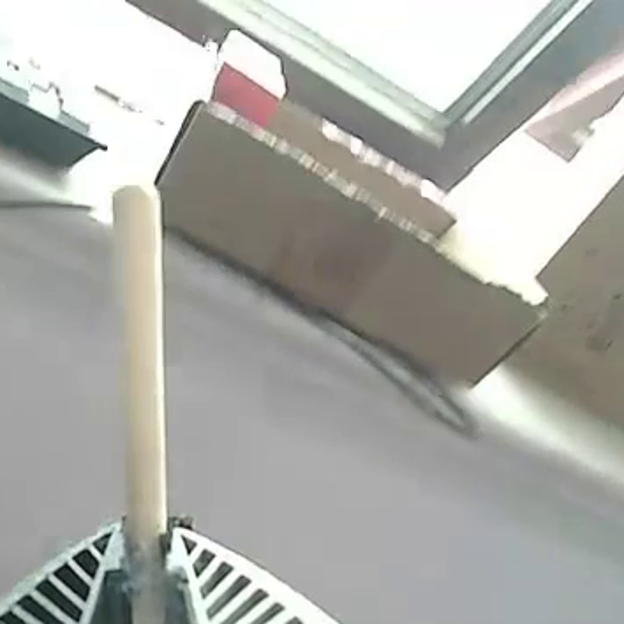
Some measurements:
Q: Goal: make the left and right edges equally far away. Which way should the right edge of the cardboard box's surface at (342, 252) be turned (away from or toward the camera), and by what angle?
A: turn it 6° toward the camera
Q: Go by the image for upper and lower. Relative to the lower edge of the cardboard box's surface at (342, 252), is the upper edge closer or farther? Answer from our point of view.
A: closer
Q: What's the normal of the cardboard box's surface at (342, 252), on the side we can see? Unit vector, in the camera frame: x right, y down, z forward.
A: (0.05, 0.53, -0.84)
